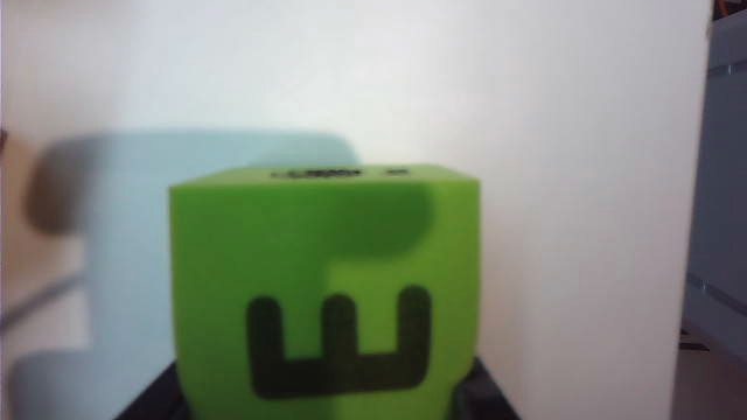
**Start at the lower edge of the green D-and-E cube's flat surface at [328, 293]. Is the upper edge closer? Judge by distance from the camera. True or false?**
true

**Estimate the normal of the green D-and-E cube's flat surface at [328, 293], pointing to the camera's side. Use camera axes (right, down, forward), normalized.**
x=0.05, y=0.15, z=-0.99

